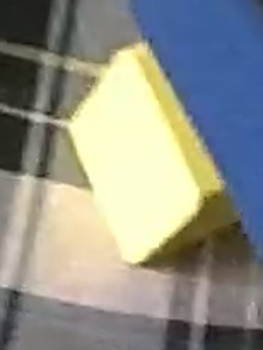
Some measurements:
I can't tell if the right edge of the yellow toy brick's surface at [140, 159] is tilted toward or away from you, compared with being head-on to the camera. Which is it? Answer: toward me
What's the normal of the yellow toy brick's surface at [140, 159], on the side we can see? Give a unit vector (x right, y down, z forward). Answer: (-0.82, 0.28, -0.50)
